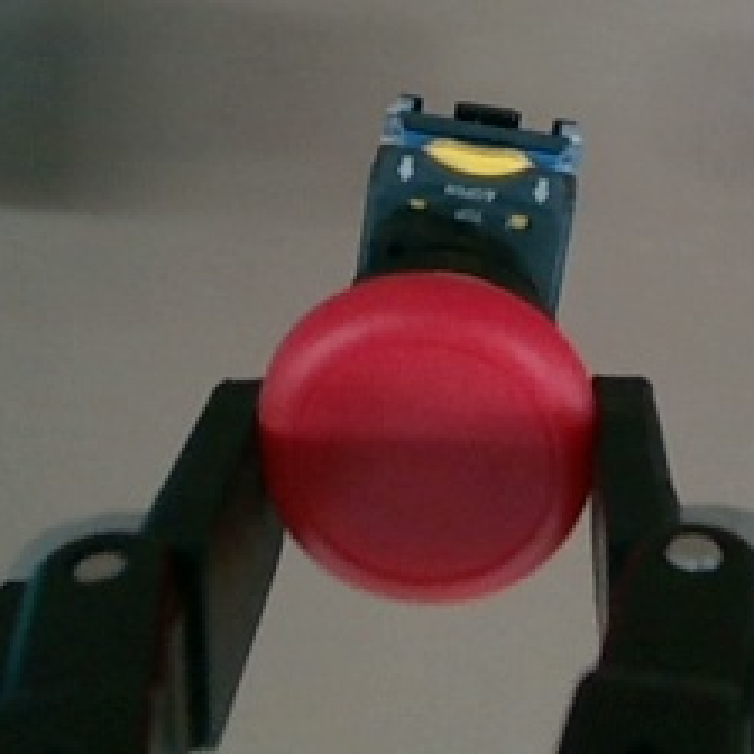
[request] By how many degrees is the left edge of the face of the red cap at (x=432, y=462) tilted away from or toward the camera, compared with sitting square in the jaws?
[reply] 0 degrees
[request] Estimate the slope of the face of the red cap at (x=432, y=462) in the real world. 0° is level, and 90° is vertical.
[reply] 5 degrees
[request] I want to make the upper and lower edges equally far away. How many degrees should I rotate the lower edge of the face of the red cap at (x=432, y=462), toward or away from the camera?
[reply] Turn it toward the camera by 27 degrees
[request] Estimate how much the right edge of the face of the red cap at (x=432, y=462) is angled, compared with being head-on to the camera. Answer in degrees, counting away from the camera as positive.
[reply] -4
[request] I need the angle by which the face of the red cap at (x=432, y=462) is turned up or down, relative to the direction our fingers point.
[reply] Down by 1 degree
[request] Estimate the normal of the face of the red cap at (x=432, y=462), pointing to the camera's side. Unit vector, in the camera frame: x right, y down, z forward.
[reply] (-0.10, 0.40, -0.91)
